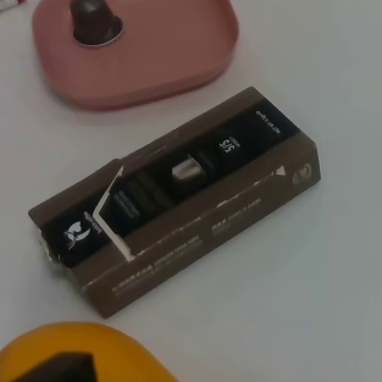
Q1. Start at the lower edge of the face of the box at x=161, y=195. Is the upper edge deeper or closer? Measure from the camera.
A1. Deeper

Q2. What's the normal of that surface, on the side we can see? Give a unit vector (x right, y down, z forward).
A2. [-0.21, -0.60, -0.77]

